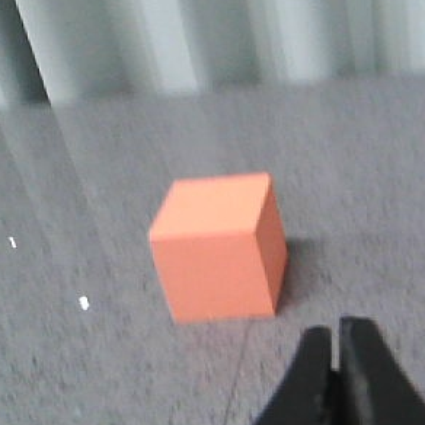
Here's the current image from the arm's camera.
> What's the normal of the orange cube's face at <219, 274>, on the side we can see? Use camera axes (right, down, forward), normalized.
x=-0.19, y=0.56, z=-0.81
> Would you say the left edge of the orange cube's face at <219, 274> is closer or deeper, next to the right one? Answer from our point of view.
Deeper
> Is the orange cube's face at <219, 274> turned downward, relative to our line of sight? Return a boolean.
True
